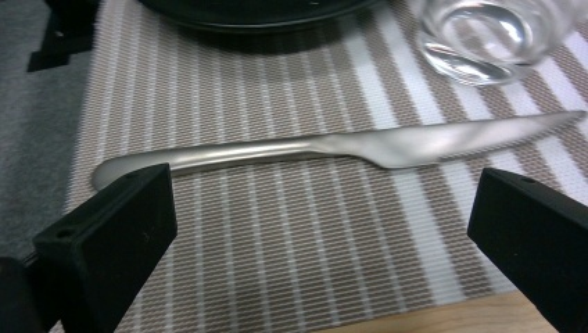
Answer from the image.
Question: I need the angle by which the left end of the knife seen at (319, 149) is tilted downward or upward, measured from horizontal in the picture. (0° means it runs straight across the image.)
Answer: down by 3°

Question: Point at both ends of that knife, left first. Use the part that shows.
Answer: (89, 163) and (586, 133)

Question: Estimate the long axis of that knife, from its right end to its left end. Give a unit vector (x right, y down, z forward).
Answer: (-1.00, 0.06, 0.03)

